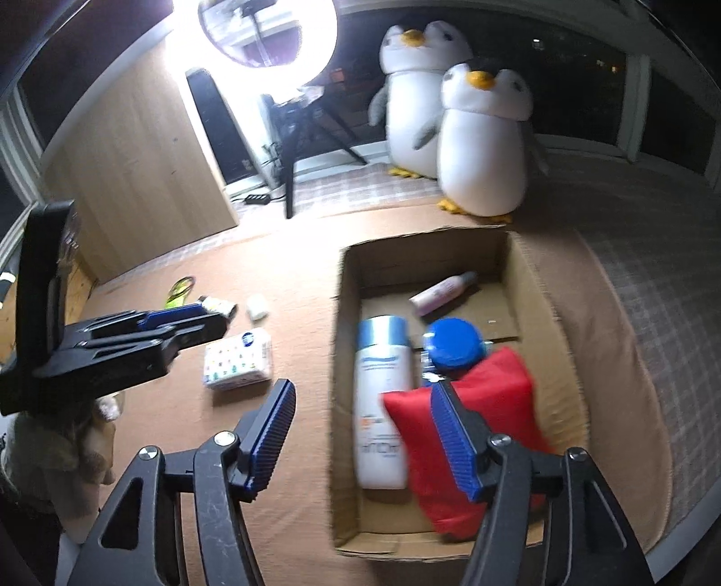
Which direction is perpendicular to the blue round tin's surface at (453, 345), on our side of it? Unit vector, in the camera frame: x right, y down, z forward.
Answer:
(-0.25, -0.64, -0.73)
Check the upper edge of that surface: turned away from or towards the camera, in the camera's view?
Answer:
Away from the camera.
